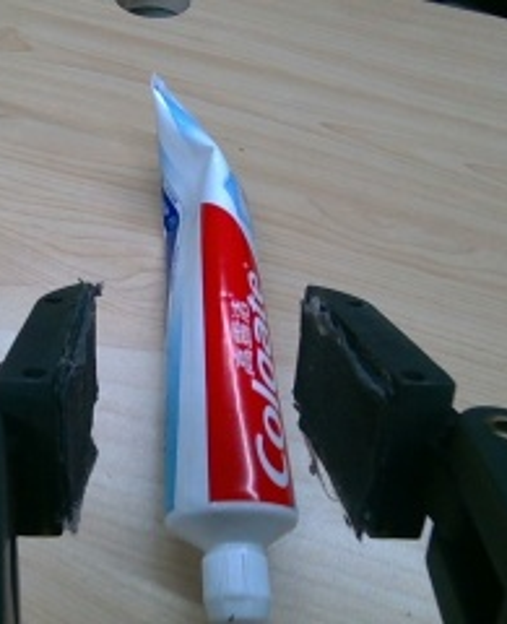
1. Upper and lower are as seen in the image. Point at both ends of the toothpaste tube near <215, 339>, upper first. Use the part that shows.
<187, 72> and <245, 622>
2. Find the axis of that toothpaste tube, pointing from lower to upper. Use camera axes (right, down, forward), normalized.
(-0.13, -0.83, 0.54)
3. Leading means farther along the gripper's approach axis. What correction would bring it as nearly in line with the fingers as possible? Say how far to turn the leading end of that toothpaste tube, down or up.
Turn it down by 39°.
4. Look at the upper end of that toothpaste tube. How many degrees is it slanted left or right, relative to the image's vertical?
Left by 6°.
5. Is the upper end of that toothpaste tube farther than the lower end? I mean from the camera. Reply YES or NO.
YES
